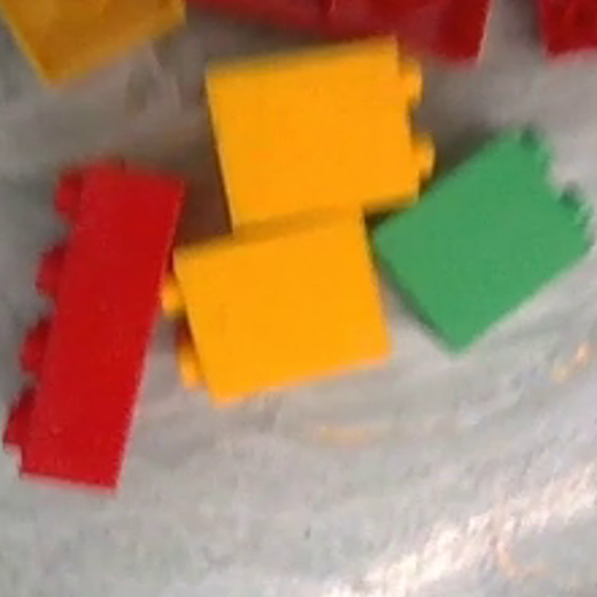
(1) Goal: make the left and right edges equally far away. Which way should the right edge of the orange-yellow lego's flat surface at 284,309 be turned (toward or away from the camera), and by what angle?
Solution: Turn it toward the camera by 6°
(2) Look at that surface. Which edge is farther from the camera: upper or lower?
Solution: Lower
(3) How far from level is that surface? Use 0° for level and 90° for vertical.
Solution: 1°
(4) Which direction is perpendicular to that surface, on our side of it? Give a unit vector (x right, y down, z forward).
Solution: [0.11, 0.16, -0.98]
